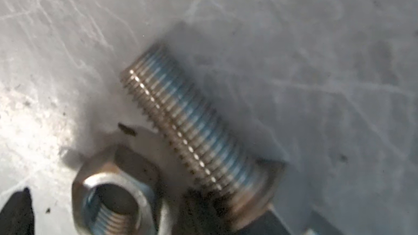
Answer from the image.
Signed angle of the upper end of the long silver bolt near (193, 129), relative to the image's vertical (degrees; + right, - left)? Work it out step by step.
Ends: upper (139, 57); lower (258, 214)
Result: -37
